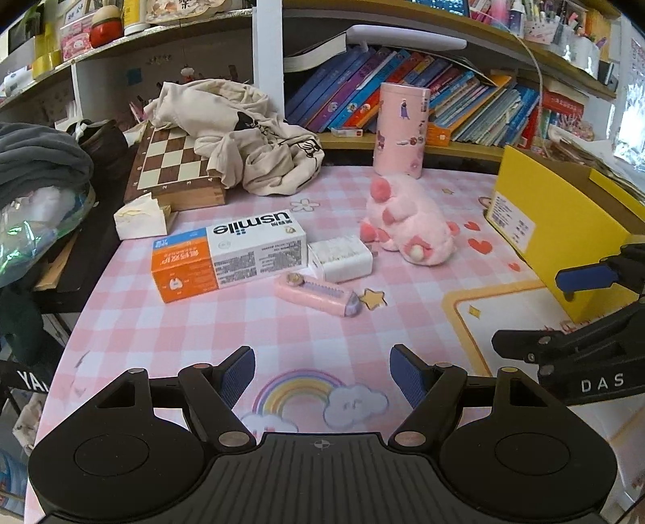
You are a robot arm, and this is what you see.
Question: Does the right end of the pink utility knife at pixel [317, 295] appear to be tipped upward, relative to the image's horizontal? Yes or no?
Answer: no

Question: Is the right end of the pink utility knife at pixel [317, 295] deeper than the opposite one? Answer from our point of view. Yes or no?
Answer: no

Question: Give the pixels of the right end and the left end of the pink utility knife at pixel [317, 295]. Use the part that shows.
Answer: [360, 308] and [275, 281]

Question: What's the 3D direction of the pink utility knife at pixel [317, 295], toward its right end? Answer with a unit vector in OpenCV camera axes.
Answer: (0.93, 0.26, -0.26)

